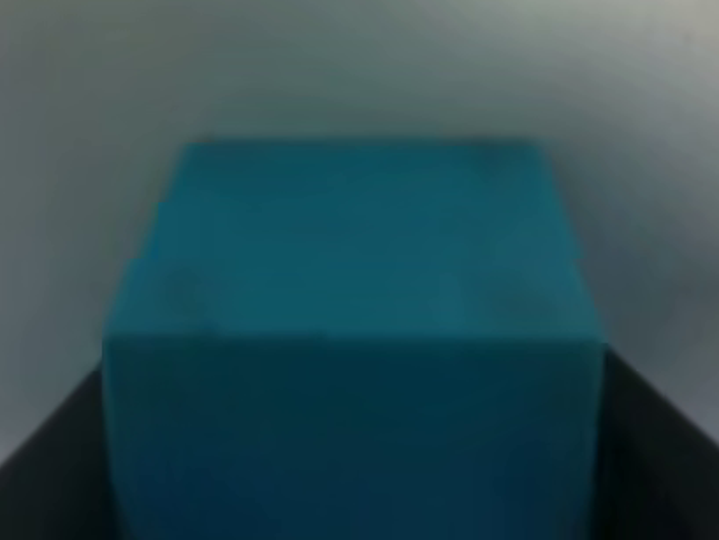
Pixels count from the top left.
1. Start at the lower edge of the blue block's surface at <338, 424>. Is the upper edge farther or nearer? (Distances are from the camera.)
Nearer
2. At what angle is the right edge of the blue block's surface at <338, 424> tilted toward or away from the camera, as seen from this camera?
Toward by 1 degree
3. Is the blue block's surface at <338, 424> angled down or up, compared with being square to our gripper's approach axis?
Up
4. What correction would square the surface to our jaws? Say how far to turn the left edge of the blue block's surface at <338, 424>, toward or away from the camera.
Turn it toward the camera by 1 degree
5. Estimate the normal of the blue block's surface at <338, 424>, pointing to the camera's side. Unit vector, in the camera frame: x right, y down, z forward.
(0.00, 0.35, -0.94)
